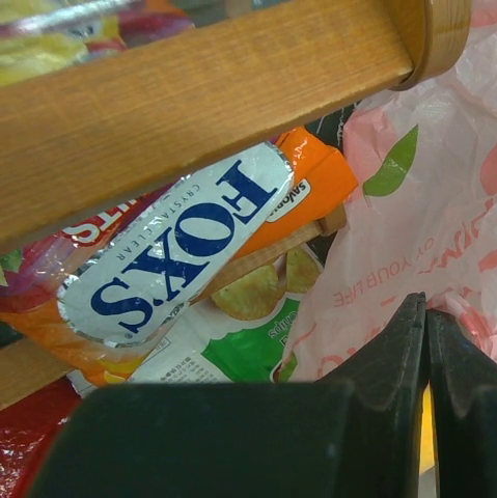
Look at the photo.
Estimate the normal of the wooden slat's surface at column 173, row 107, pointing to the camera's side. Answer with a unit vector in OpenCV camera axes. [0.07, -0.02, -1.00]
